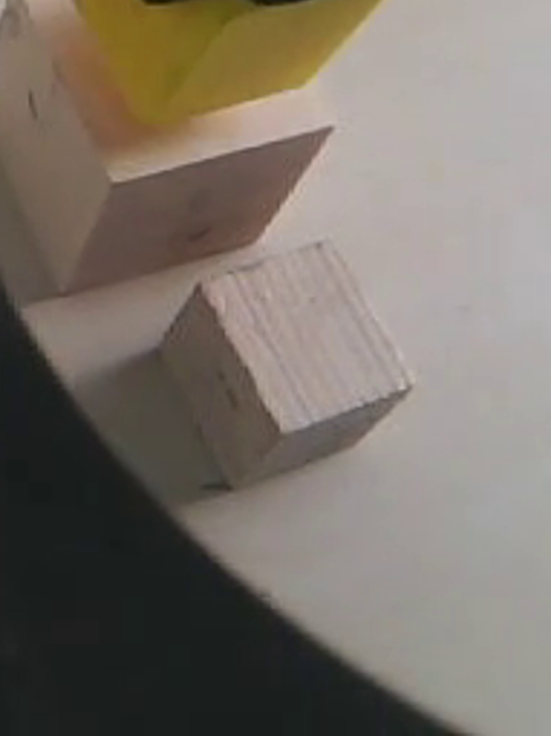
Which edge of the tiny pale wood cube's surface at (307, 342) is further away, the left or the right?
Right
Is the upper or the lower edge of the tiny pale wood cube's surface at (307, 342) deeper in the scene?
Upper
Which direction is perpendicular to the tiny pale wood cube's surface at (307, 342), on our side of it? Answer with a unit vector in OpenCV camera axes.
[0.30, -0.40, -0.87]
